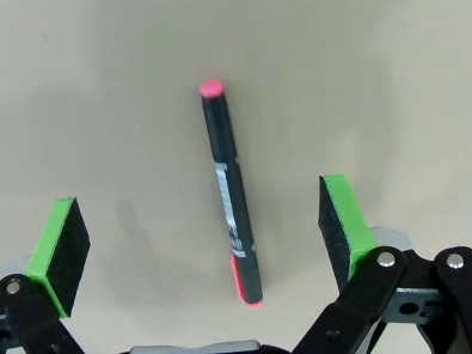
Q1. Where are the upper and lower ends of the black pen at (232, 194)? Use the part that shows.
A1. (211, 80) and (252, 307)

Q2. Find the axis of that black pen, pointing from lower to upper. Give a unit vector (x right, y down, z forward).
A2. x=-0.14, y=-0.80, z=-0.58

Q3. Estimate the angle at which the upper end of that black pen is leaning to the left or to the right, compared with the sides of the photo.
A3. 10° left

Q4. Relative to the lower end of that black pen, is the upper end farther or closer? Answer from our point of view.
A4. closer

